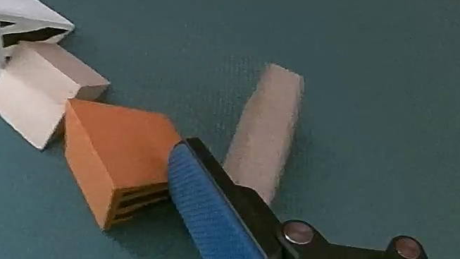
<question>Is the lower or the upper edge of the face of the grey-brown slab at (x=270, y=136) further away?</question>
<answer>the upper edge</answer>
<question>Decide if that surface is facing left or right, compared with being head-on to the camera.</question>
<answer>right</answer>
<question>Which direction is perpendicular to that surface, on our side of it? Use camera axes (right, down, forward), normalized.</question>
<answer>(0.28, -0.47, -0.84)</answer>
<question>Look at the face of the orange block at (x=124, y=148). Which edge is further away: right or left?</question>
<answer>the right edge</answer>
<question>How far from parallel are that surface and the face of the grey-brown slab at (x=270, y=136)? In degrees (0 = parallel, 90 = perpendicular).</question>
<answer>26°</answer>
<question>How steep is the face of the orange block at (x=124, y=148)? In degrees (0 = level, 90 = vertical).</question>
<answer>24°</answer>
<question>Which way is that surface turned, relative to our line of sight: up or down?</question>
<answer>up</answer>
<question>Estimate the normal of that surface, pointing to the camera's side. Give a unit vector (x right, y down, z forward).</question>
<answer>(0.50, -0.69, -0.53)</answer>
